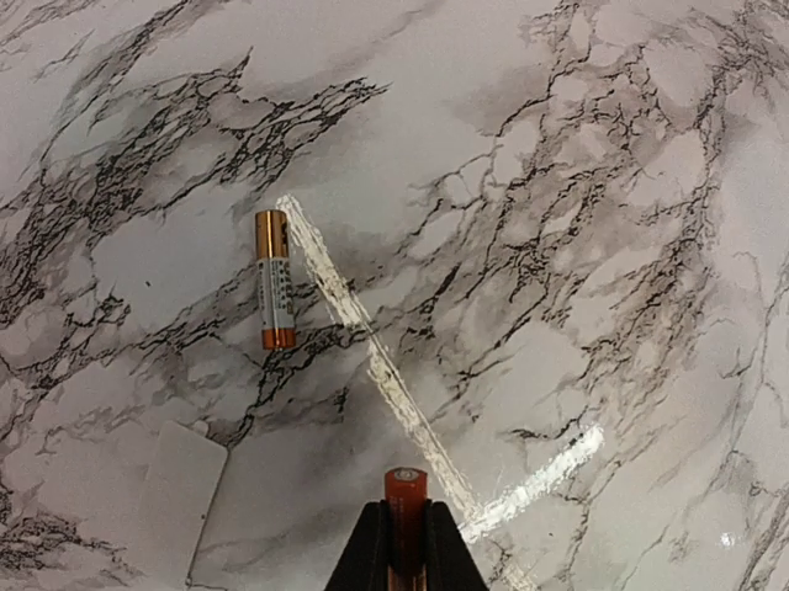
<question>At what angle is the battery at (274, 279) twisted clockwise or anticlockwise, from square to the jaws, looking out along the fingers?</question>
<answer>7° anticlockwise</answer>
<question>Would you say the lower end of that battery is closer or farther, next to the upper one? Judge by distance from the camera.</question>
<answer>Closer</answer>
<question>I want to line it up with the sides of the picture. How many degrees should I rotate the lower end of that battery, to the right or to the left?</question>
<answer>Turn it 4° to the left</answer>
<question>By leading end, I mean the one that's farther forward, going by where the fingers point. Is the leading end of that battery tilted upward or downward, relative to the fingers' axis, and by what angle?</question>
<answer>60° upward</answer>
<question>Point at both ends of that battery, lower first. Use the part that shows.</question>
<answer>(280, 349) and (270, 210)</answer>
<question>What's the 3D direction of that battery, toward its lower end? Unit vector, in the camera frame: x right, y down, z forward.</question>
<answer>x=0.12, y=0.98, z=-0.12</answer>
